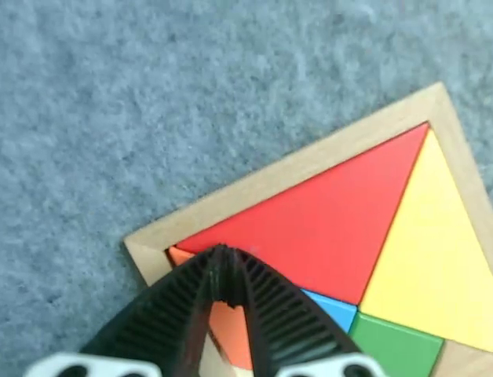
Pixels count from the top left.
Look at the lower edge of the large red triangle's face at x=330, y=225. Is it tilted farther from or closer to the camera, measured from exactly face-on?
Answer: Farther from the camera
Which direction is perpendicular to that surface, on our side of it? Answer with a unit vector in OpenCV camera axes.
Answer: [0.03, 0.10, -0.99]
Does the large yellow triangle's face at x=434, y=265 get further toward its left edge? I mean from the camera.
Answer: No
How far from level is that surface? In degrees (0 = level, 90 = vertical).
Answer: 2°
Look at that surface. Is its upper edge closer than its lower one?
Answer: Yes
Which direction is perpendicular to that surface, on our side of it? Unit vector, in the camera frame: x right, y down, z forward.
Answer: [0.08, 0.12, -0.99]
